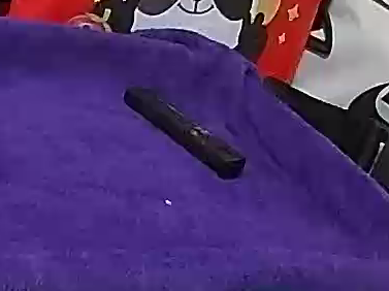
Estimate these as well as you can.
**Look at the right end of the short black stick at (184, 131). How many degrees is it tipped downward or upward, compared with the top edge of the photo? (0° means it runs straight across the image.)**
Downward by 37°

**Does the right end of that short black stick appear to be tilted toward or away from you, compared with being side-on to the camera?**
Toward me

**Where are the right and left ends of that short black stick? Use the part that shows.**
(240, 175) and (126, 90)

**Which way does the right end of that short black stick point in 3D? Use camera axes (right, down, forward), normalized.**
(0.67, 0.49, -0.56)

